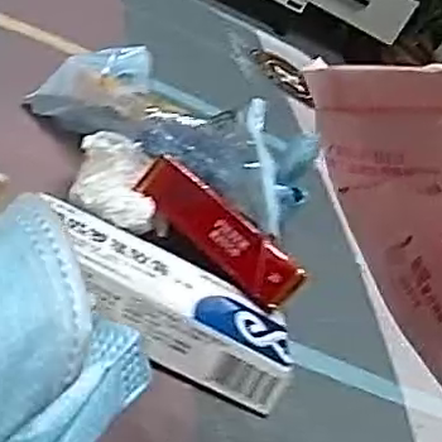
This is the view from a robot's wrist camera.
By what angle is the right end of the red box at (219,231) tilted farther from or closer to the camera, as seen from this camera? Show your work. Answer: Ends: right (292,297); left (144,167)
Axis, left to right (right, down, forward): (0.76, 0.65, 0.00)
Result: 0 deg.
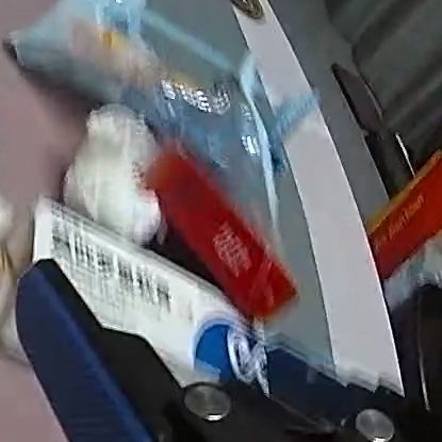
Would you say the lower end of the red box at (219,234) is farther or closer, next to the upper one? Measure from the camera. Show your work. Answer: Ends: lower (278,314); upper (156,156)
Axis, upper to lower (right, down, forward): (0.61, 0.71, 0.34)
Result: Farther.
